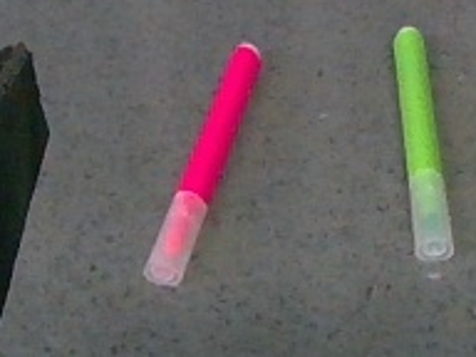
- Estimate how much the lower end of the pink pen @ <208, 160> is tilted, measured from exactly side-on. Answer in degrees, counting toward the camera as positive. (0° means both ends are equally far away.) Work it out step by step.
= Ends: lower <159, 284>; upper <252, 44>
Axis, upper to lower (right, down, forward): [-0.26, 0.75, -0.61]
Result: 38
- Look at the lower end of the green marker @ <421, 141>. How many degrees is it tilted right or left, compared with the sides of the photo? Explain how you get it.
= Ends: lower <436, 261>; upper <407, 27>
Result: Right by 7°.
